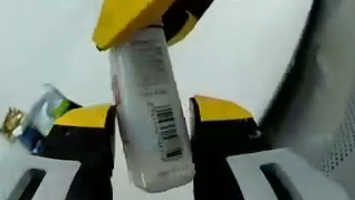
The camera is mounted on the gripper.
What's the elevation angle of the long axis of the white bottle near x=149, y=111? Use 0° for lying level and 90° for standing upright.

18°.

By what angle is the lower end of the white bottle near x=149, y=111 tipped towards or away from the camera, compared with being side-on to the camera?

Towards by 6°.

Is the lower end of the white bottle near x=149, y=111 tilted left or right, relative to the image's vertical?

Right.

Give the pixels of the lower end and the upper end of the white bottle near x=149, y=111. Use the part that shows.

x=164, y=191 and x=135, y=29

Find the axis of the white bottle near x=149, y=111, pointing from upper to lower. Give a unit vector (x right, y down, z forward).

x=0.21, y=0.97, z=-0.11

